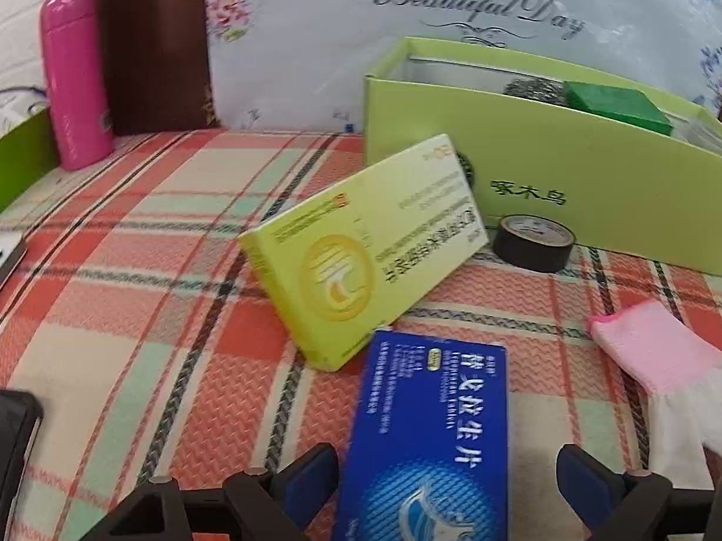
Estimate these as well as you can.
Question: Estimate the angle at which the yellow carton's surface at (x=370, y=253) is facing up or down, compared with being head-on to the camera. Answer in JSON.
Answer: {"direction": "up", "degrees": 6}

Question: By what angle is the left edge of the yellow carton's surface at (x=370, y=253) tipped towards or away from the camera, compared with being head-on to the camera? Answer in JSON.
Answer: {"direction": "towards", "degrees": 36}

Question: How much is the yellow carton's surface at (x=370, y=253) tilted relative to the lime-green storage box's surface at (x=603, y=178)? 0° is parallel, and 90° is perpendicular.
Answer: 64°

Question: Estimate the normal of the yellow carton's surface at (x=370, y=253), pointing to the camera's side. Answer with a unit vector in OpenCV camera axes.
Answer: (0.56, -0.06, -0.82)

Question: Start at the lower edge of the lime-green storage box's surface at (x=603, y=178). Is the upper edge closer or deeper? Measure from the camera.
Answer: Closer

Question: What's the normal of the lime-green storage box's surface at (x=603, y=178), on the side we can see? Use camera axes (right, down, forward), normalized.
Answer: (-0.19, 0.67, -0.72)

